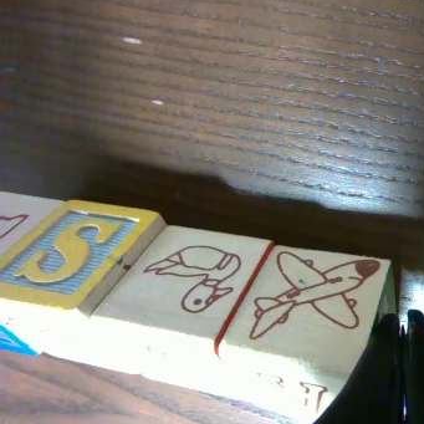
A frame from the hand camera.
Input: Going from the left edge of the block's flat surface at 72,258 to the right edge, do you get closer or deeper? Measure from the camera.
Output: Closer
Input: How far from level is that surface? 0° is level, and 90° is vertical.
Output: 57°
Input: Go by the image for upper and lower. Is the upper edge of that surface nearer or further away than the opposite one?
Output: Further away
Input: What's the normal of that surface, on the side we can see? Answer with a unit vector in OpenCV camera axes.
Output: x=-0.35, y=-0.67, z=-0.65
